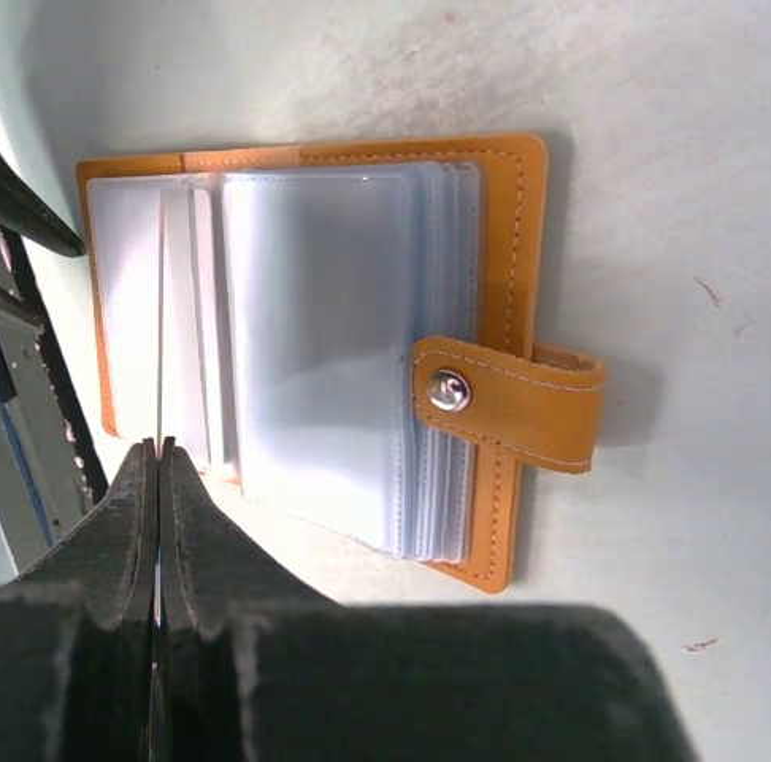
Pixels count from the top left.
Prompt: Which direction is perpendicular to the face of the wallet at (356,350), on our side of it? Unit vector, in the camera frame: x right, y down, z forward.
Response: (-0.56, 0.27, -0.79)

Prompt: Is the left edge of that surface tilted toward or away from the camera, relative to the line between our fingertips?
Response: away from the camera

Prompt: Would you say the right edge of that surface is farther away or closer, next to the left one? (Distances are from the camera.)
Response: closer

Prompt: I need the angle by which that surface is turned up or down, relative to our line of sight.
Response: 17 degrees down

